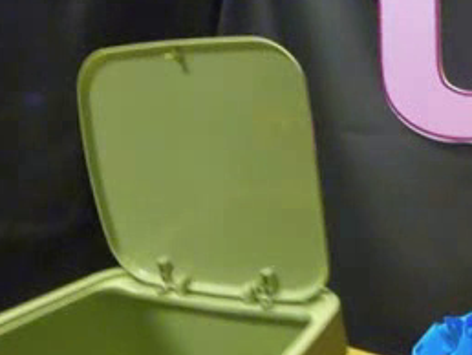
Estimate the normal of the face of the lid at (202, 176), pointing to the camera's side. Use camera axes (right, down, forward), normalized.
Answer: x=-0.44, y=0.25, z=-0.86
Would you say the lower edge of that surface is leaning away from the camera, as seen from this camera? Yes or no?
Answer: Yes.
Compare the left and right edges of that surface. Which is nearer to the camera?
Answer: Right.
